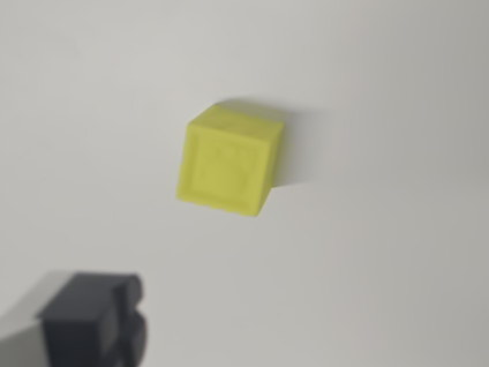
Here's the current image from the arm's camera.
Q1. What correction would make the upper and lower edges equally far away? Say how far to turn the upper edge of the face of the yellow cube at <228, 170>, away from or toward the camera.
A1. turn it 17 degrees away from the camera

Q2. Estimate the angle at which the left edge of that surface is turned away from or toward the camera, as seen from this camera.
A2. 15 degrees away from the camera

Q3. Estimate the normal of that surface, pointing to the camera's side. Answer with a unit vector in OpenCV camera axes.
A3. [-0.22, 0.30, -0.93]

